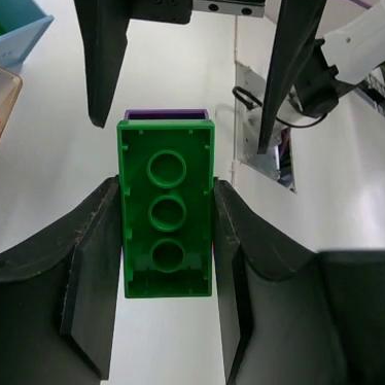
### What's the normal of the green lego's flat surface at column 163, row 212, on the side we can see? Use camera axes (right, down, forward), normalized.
[0.03, 0.31, -0.95]

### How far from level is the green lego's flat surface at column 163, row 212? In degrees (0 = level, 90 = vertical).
56°

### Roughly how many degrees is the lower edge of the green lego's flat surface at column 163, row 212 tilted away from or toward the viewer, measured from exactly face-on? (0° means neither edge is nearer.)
away by 21°

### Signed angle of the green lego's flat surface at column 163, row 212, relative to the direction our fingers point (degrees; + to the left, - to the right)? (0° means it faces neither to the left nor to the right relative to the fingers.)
-1

